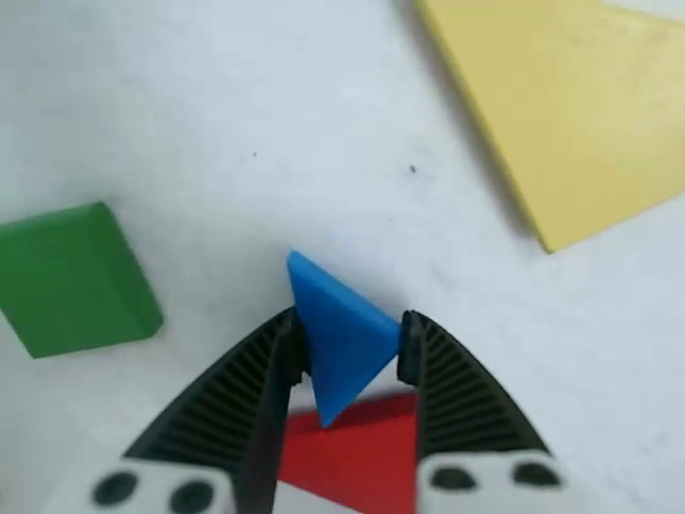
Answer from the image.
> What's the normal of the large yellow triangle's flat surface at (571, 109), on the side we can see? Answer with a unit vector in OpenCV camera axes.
(-0.07, 0.38, -0.92)
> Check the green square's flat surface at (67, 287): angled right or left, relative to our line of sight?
Left
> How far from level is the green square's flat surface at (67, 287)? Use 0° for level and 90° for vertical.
1 degree
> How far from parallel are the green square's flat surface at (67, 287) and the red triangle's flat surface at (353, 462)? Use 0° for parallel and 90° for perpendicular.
1 degree
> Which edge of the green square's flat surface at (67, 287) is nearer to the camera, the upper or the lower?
The upper edge
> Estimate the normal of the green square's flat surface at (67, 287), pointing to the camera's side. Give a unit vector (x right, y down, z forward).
(-0.08, 0.43, -0.90)
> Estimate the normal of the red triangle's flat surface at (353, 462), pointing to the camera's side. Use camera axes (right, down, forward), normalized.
(-0.07, 0.44, -0.89)
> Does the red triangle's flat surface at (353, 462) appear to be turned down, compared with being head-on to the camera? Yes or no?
Yes
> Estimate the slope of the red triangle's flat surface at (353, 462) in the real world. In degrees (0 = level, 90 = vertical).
0 degrees
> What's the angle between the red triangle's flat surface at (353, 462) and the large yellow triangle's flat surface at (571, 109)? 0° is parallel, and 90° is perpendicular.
4 degrees
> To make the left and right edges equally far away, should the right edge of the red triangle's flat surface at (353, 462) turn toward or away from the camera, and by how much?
Turn it away from the camera by 4 degrees
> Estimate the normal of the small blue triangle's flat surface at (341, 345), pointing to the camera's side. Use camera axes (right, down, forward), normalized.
(-0.29, 0.38, -0.88)
